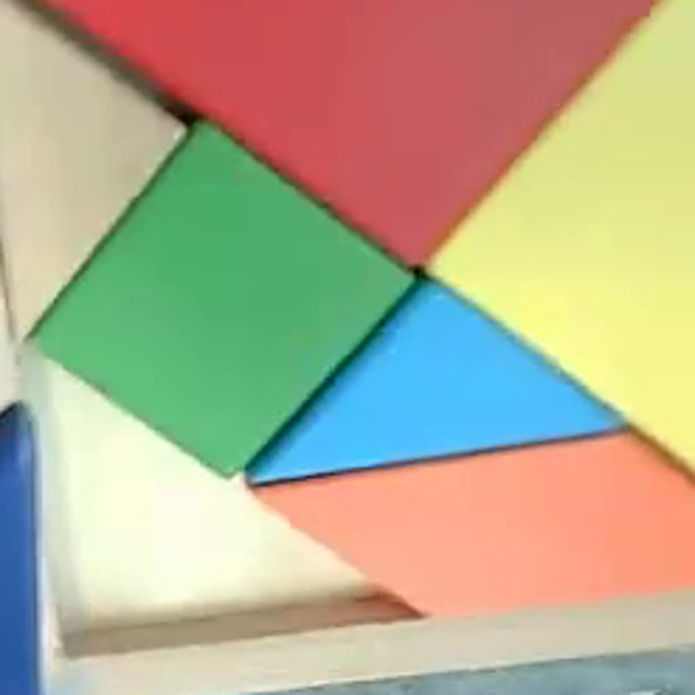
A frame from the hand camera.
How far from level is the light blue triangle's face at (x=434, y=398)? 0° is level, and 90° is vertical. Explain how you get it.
Normal (right, down, forward): [0.24, 0.31, -0.92]
Up: [0.26, 0.29, -0.92]
Result: 2°.
